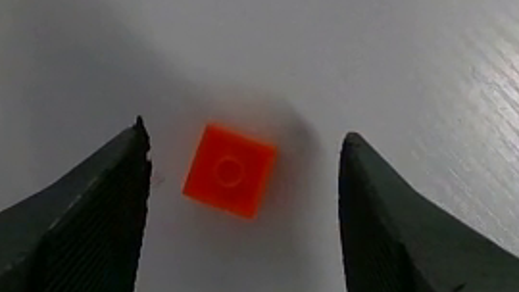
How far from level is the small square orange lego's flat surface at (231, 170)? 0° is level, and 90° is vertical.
2 degrees.

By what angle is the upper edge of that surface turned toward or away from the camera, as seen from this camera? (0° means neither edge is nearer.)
Toward by 9 degrees.

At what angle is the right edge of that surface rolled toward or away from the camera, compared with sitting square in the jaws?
Toward by 1 degree.

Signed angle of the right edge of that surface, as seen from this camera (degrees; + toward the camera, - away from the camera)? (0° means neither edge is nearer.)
4

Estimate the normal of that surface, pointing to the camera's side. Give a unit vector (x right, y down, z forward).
[-0.03, 0.12, -0.99]

